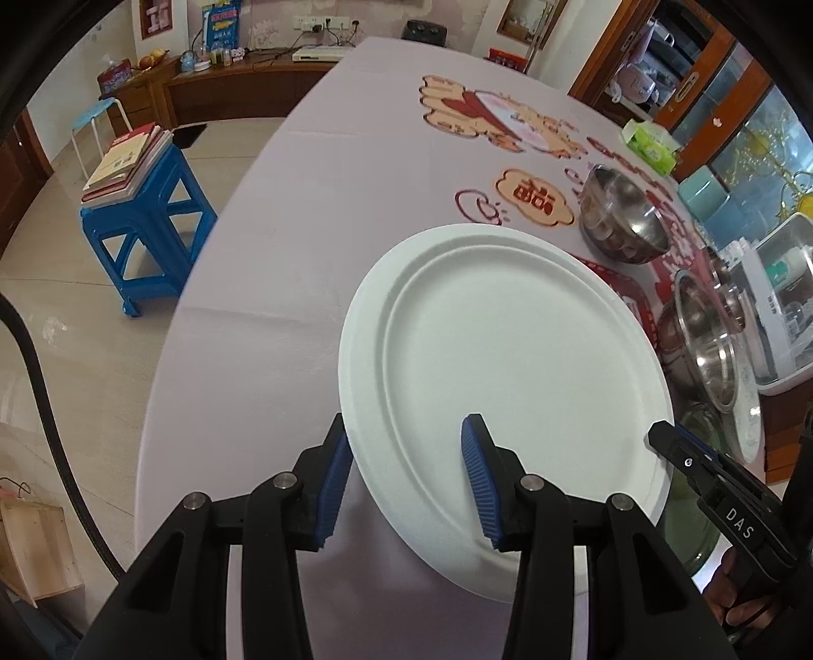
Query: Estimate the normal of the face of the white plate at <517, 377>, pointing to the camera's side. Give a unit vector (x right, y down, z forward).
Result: (0.22, -0.42, -0.88)
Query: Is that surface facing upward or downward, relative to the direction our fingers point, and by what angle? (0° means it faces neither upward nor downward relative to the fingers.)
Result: 39 deg upward
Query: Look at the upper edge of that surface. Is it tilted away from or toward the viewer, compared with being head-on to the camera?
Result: away from the viewer
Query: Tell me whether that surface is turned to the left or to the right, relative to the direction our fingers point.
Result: to the right
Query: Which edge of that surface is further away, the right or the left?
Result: the right edge
